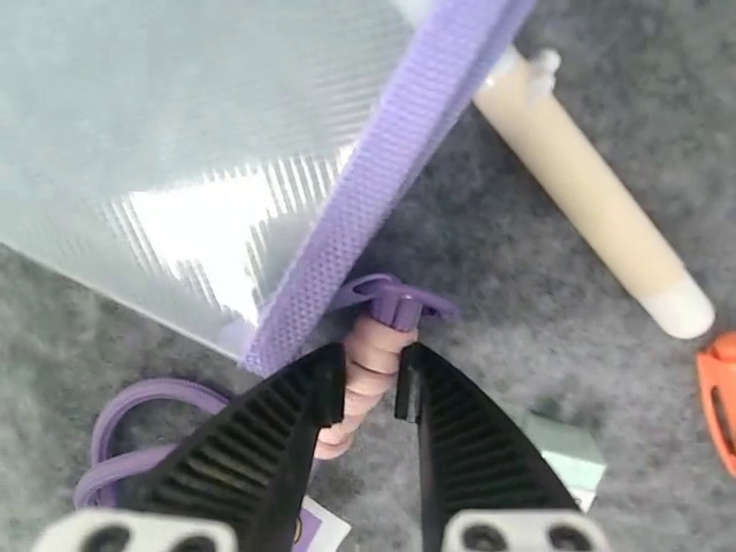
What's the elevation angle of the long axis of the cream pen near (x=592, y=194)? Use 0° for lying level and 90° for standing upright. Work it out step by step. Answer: Ends: upper (x=490, y=63); lower (x=700, y=335)
Axis, lower to upper (right, down, forward): (-0.66, -0.74, -0.14)
Up: (-0.10, 0.30, -0.95)
Result: 1 degree
